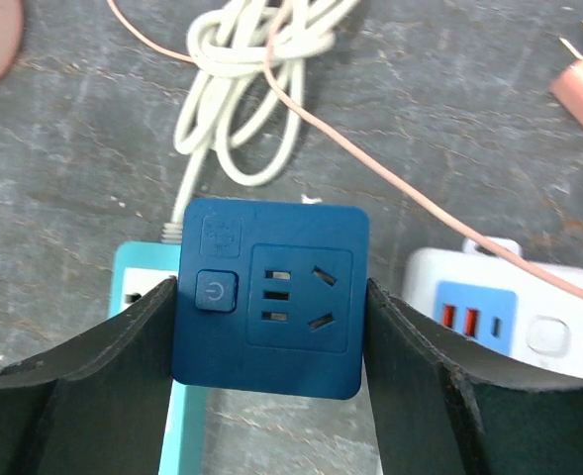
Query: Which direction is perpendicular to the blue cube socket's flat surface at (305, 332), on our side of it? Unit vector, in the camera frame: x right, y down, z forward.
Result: (-0.04, -0.10, -0.99)
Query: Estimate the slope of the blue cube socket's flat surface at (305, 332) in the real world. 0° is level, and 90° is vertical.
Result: 8°
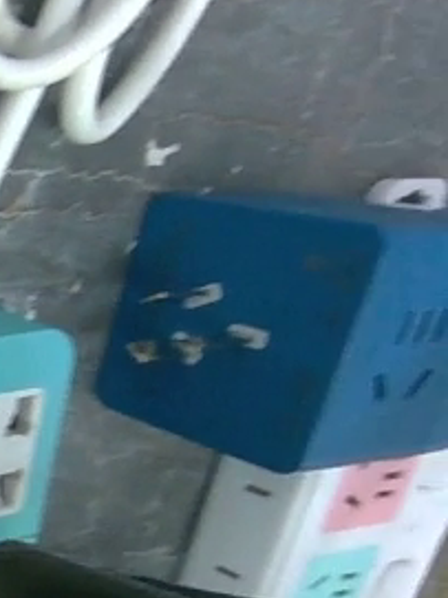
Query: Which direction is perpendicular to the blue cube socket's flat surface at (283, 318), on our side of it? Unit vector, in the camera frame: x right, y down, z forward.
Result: (-0.55, -0.02, -0.83)
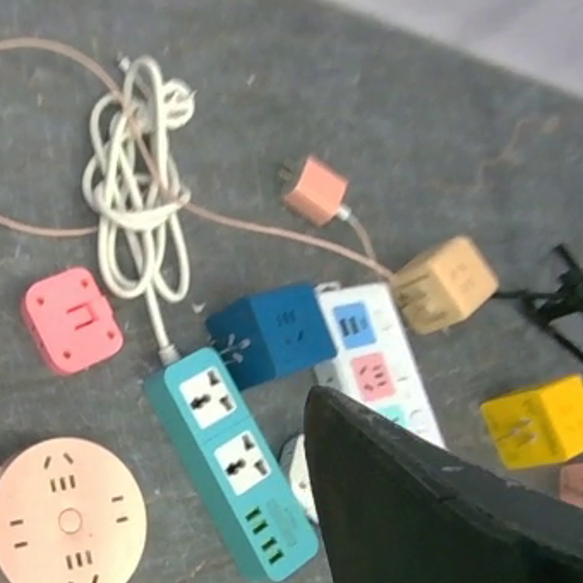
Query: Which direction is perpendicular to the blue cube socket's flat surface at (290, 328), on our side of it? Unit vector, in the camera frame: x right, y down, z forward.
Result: (0.58, -0.33, -0.74)
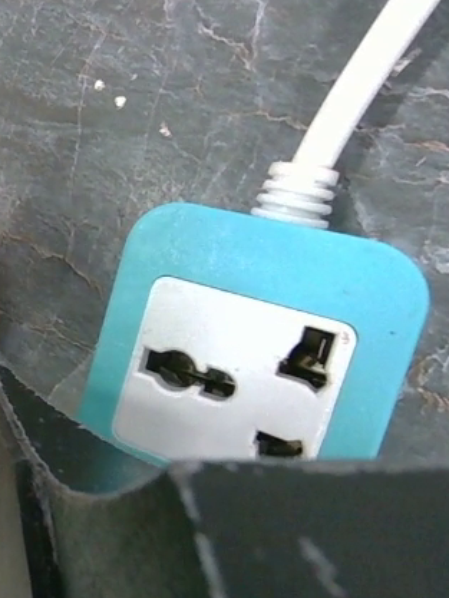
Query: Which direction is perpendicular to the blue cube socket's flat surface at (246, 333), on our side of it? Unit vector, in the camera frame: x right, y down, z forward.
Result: (-0.15, 0.02, -0.99)
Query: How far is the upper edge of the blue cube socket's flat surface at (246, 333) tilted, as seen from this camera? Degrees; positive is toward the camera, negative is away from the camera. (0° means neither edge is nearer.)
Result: 4
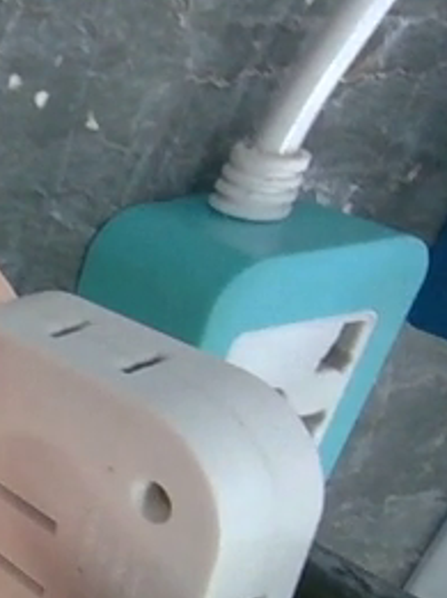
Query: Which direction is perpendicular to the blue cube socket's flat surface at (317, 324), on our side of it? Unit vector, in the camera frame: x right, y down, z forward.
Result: (0.70, 0.40, -0.59)
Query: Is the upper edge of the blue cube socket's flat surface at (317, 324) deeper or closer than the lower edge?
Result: closer
